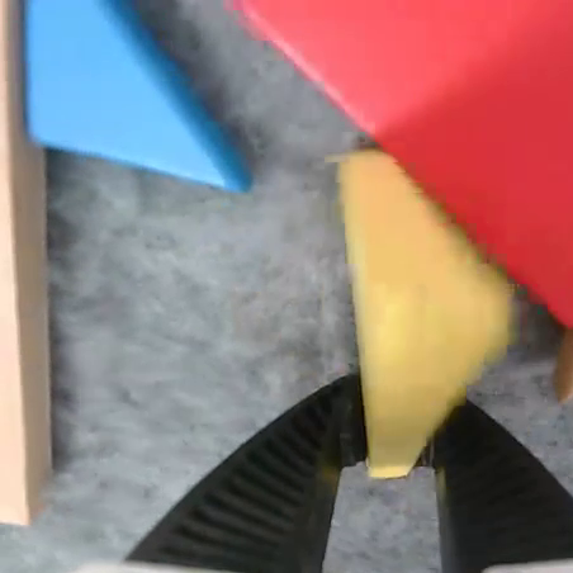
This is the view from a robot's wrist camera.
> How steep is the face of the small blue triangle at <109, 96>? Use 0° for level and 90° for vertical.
5 degrees
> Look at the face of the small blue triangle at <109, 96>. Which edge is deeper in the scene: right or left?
the left edge
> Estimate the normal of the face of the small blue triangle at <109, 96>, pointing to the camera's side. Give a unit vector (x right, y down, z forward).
(-0.28, 0.36, -0.89)
